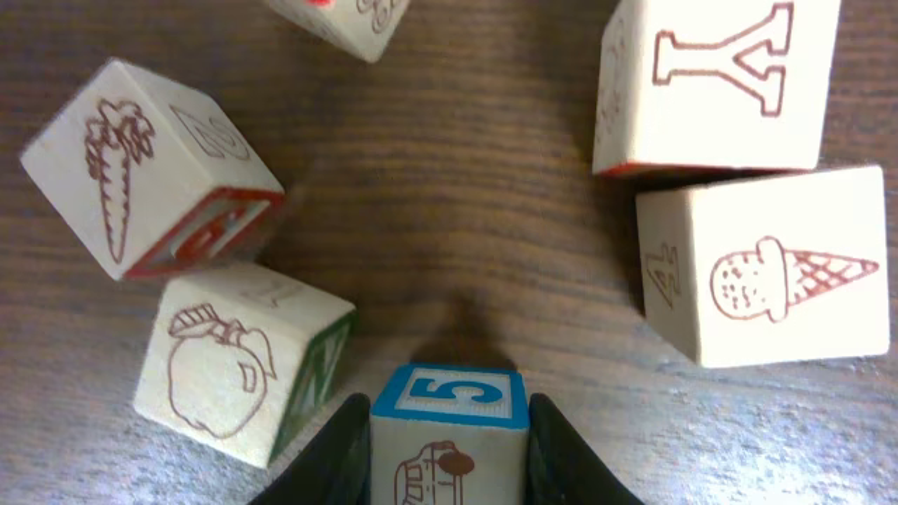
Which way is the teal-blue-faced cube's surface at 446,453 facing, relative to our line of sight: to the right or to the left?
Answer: left
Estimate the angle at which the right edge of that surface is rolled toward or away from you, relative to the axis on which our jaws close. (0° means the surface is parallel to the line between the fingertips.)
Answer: toward by 7 degrees
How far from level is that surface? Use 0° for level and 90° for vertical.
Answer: 1 degree
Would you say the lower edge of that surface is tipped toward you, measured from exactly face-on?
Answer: no
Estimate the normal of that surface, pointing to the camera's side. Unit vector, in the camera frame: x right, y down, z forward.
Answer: [-0.12, 0.11, -0.99]
